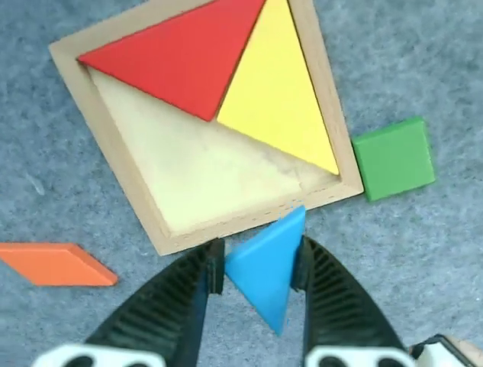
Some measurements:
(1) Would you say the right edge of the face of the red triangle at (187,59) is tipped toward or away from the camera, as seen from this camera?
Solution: Toward.
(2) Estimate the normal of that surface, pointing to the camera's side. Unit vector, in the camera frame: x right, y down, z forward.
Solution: (-0.08, 0.34, -0.94)
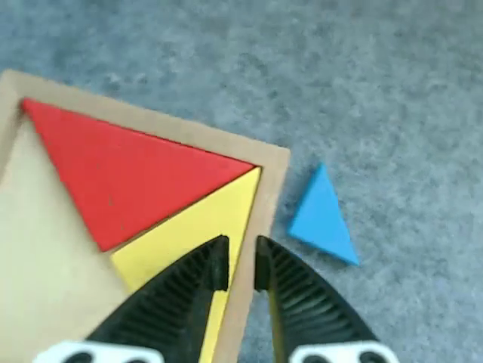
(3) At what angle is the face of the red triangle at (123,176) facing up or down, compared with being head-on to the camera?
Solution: Up by 7 degrees.
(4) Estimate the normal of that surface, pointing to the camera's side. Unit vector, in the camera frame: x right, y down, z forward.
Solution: (0.09, -0.11, -0.99)
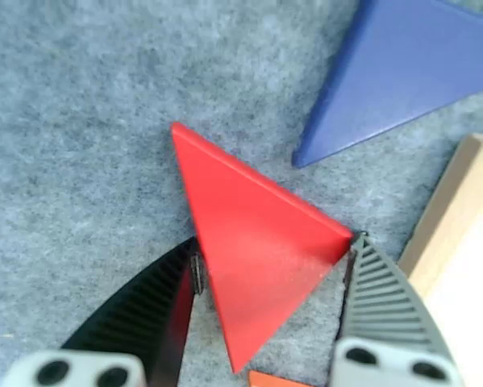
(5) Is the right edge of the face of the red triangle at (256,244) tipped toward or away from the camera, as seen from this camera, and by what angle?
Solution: Away by 9 degrees.
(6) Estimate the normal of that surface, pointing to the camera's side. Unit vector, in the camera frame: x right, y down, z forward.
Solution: (0.10, 0.46, -0.88)
